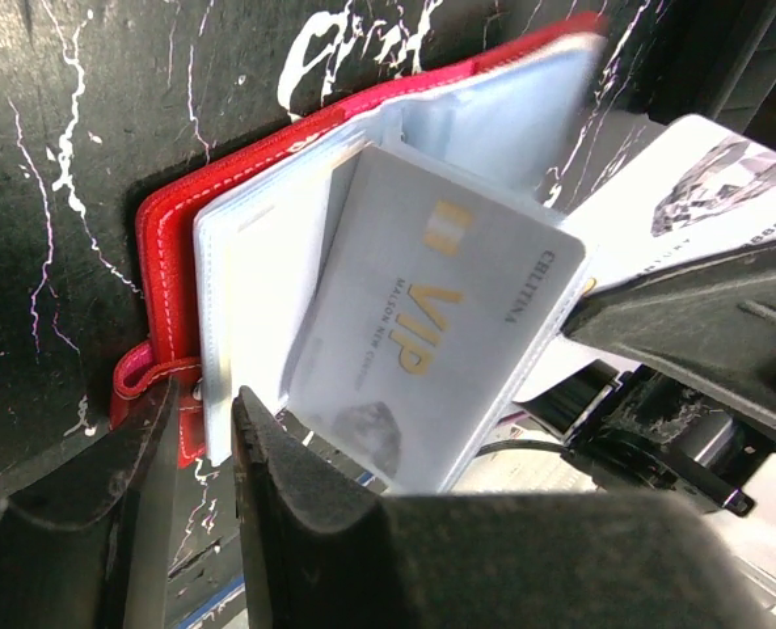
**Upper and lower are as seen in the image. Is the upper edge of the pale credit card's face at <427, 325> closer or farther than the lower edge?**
closer

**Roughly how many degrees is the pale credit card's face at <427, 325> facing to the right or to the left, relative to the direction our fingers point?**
42 deg left

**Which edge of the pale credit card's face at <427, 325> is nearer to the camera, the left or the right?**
right

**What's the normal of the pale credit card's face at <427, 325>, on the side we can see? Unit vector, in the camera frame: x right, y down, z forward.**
x=-0.42, y=0.38, z=-0.82

